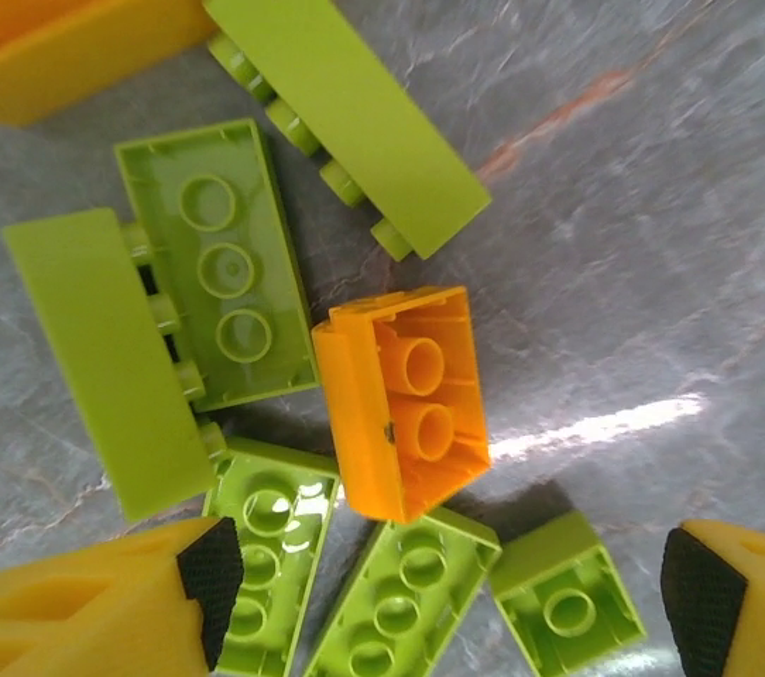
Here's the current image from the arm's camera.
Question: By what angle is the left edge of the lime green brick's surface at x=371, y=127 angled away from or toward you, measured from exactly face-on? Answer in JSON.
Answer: {"direction": "away", "degrees": 1}

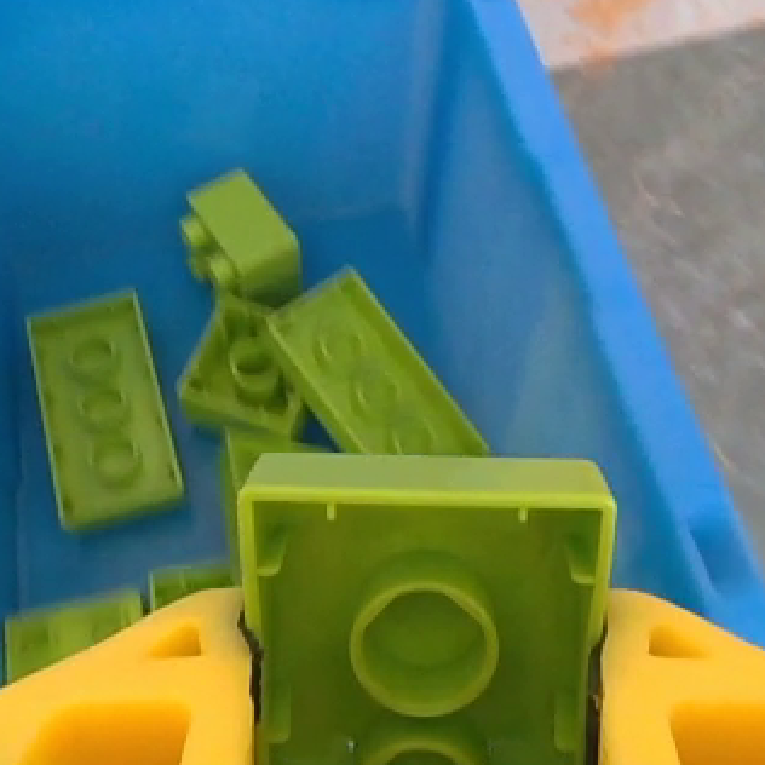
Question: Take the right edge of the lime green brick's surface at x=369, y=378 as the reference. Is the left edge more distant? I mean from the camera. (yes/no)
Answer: no

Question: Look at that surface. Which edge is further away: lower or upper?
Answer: upper

